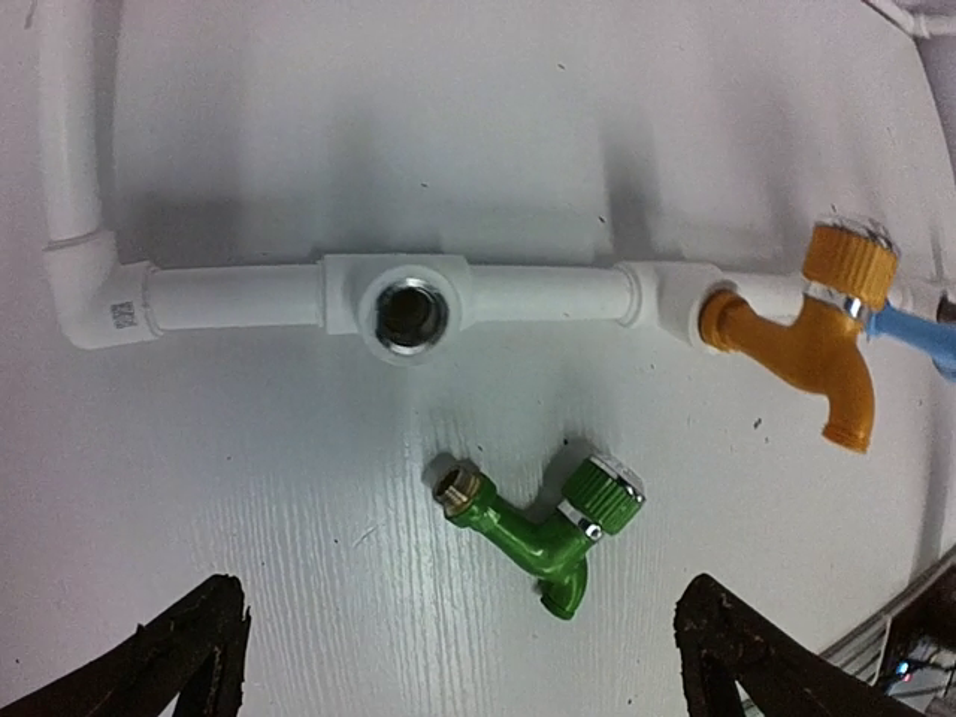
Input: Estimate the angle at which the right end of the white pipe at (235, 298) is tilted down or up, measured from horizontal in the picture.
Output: Up by 3 degrees.
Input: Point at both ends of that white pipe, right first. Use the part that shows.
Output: (321, 295) and (149, 303)
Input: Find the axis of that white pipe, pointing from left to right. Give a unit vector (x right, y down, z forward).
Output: (0.95, -0.05, 0.30)
